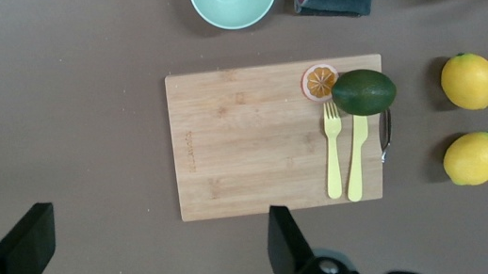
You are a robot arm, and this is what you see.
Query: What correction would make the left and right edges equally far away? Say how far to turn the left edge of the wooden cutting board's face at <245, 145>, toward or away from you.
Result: turn it 10° away from me
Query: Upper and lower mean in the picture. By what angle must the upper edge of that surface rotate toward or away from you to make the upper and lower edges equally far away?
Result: turn it 20° away from me
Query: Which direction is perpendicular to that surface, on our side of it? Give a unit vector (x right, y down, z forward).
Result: [0.16, 0.32, -0.93]
